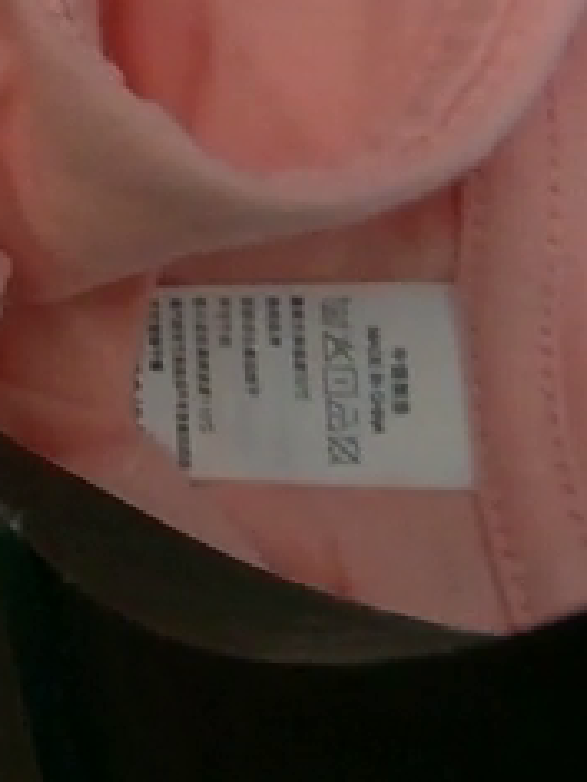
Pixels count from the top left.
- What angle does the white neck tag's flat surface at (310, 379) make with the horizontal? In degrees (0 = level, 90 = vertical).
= 3°
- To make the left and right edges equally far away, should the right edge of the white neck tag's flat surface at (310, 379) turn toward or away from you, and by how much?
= turn it toward me by 6°
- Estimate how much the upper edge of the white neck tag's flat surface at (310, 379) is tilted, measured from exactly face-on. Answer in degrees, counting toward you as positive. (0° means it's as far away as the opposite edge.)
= 9
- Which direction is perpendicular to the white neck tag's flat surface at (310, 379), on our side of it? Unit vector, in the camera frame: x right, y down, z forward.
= (0.09, 0.16, -0.98)
